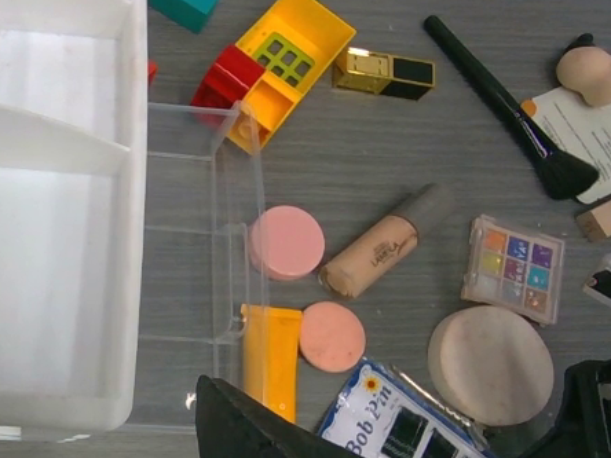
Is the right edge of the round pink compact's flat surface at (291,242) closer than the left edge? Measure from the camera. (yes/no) No.
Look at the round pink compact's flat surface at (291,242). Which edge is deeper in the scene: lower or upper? Upper.
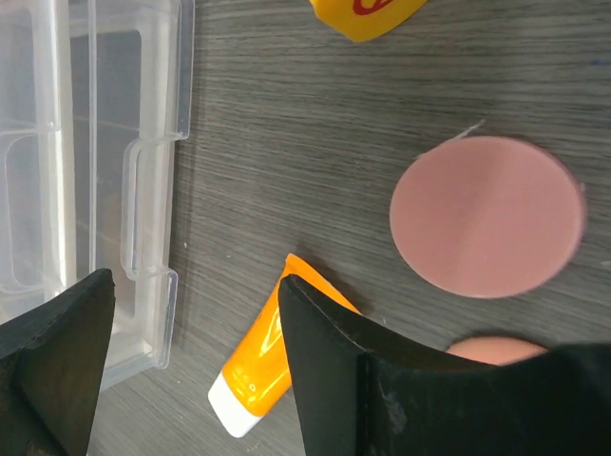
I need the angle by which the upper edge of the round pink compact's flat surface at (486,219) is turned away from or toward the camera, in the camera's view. Toward by 10°.
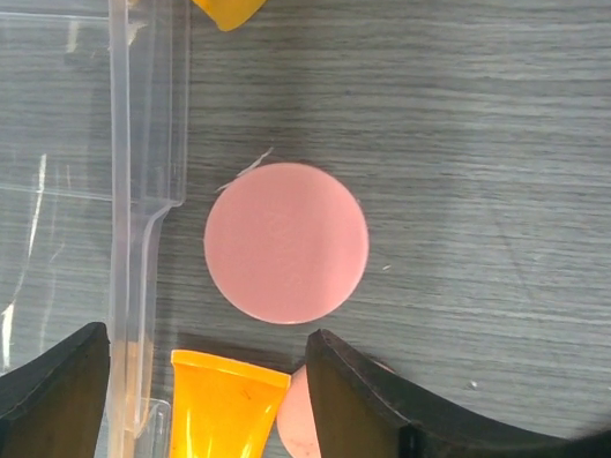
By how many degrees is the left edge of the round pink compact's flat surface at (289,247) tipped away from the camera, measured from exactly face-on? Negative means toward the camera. 4
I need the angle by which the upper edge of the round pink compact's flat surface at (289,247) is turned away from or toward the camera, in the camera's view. Toward by 11°.
